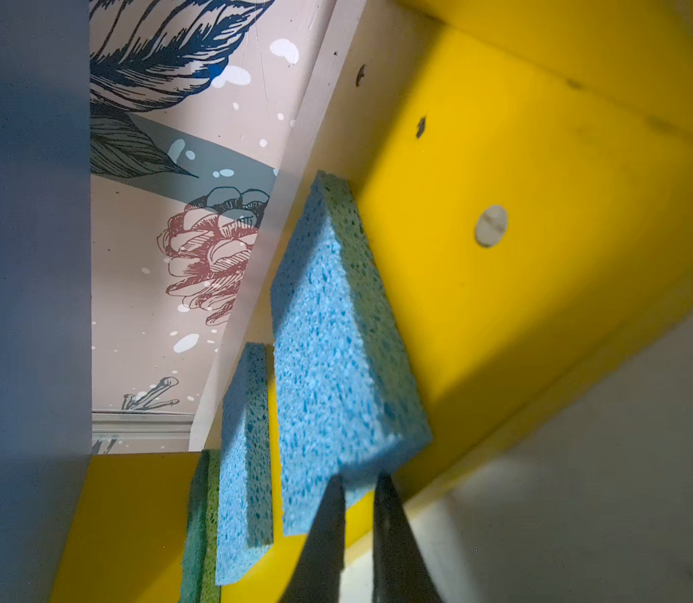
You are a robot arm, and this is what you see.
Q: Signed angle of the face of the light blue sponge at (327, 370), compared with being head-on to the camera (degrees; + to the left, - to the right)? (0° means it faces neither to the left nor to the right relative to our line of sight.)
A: 62
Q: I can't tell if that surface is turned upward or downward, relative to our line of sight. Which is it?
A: upward
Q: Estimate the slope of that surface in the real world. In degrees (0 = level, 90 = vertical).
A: 3 degrees
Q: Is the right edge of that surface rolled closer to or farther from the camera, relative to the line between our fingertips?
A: closer to the camera
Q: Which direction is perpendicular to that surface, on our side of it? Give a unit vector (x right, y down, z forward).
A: x=-0.85, y=-0.18, z=-0.49
